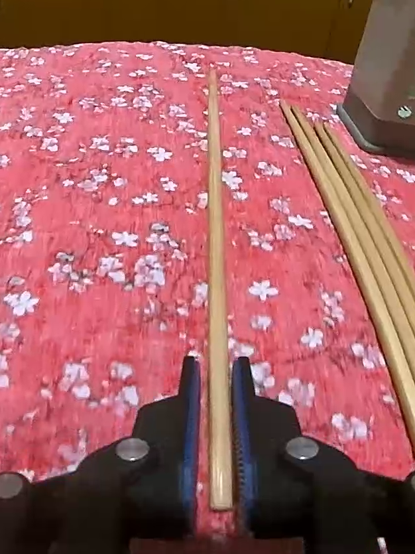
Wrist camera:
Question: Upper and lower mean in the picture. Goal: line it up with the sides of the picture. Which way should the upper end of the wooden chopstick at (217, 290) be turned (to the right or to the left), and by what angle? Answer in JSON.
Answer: {"turn": "right", "degrees": 1}

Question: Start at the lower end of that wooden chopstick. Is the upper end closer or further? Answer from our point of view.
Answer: further

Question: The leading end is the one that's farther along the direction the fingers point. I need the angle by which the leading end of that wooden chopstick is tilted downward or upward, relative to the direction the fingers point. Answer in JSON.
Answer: {"direction": "up", "degrees": 37}

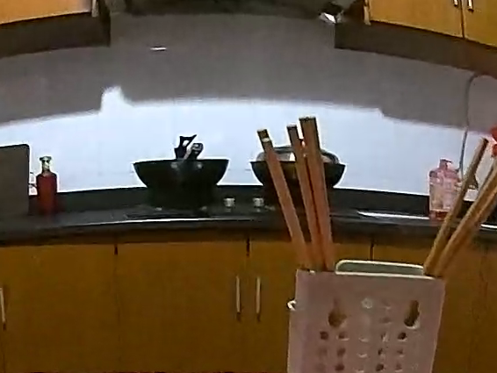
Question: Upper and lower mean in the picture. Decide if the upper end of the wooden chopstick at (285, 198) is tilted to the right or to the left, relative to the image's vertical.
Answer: left

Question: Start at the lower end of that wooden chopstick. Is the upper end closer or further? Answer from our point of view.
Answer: closer

